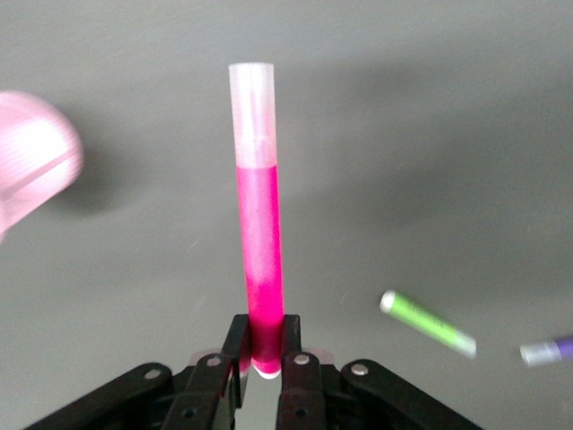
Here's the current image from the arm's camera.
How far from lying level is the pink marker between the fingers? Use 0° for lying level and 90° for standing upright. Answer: 14 deg
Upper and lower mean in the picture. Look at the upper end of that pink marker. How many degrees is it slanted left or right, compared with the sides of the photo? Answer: left by 4 deg
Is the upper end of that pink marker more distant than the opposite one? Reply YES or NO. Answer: NO
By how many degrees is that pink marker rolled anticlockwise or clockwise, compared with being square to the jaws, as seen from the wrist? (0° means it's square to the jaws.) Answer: anticlockwise by 1 deg
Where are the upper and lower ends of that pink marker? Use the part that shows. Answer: column 250, row 63 and column 269, row 378
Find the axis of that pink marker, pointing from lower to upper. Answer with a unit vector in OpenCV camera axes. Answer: (-0.04, -0.97, -0.25)
